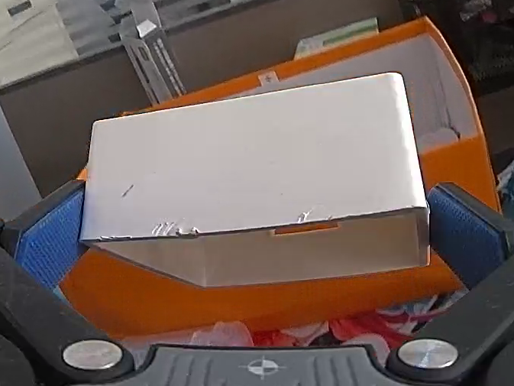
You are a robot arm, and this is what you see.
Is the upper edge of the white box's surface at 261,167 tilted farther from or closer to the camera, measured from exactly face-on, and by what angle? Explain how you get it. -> Normal (right, down, forward): [-0.20, -0.46, -0.87]
Result: farther from the camera by 30°
